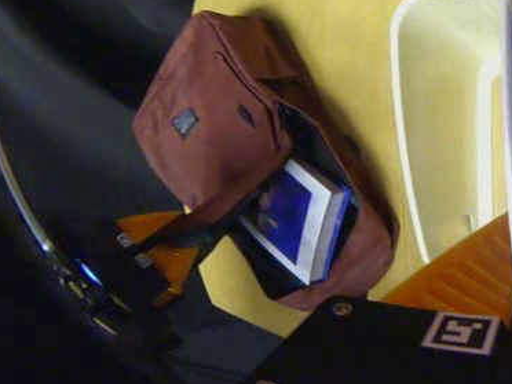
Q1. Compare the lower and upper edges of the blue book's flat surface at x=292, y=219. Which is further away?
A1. Lower.

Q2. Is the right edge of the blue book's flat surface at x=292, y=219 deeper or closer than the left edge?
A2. Closer.

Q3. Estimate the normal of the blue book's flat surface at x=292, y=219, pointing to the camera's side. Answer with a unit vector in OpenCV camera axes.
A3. [-0.79, 0.22, -0.56]

